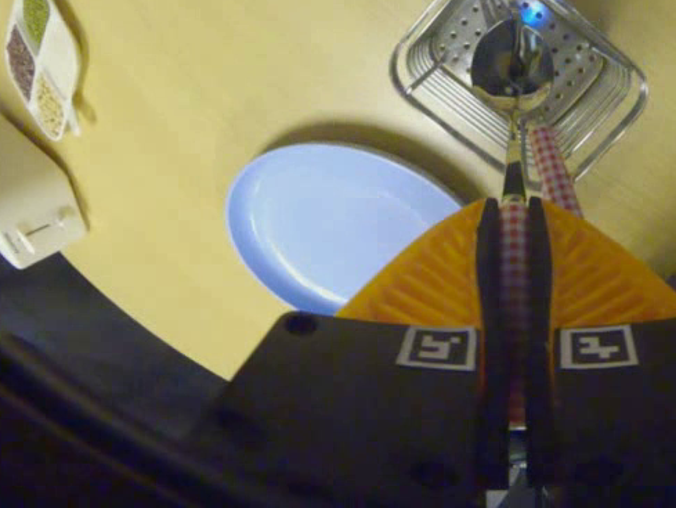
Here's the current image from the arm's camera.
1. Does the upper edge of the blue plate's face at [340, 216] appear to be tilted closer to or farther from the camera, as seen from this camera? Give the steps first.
Normal (right, down, forward): [-0.28, 0.62, -0.74]
Result: Closer.
